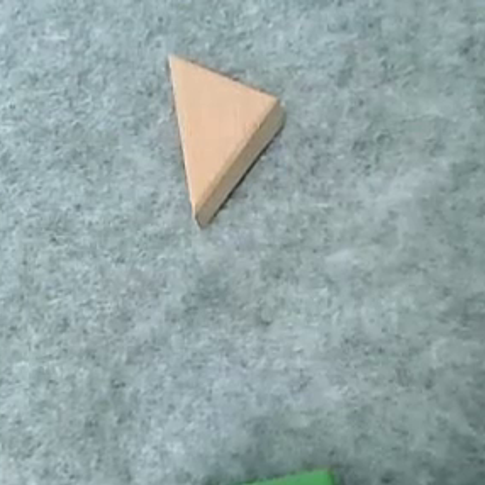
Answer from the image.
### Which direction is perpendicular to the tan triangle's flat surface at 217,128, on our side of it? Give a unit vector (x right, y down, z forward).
x=-0.29, y=-0.43, z=-0.85

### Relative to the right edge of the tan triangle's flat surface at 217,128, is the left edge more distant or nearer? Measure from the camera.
More distant.

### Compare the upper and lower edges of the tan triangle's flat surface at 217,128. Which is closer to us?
The lower edge.

